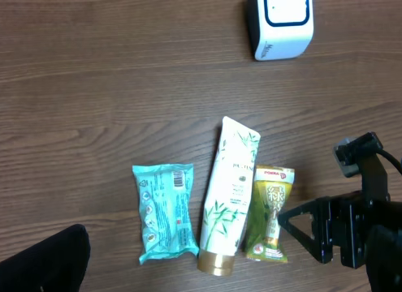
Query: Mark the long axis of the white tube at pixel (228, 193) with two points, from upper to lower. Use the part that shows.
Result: (242, 119) and (212, 274)
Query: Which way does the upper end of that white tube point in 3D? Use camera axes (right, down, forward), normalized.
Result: [0.22, -0.94, 0.26]
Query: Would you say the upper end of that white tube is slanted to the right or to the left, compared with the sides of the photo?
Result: Right.
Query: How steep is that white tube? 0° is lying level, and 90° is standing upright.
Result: 3°.
